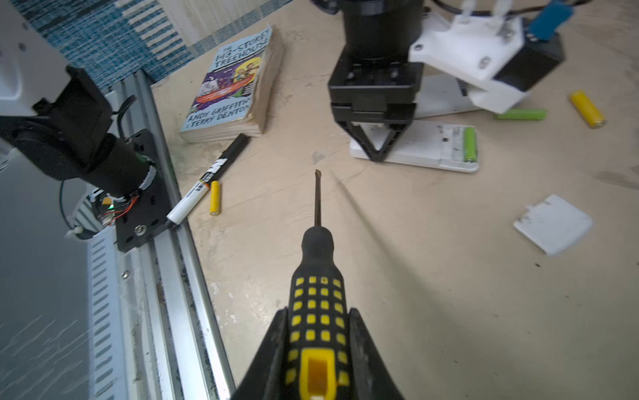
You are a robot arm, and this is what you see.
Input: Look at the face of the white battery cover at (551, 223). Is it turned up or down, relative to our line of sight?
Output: Up.
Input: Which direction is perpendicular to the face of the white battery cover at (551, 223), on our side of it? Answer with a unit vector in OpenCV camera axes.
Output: [-0.23, -0.48, -0.85]
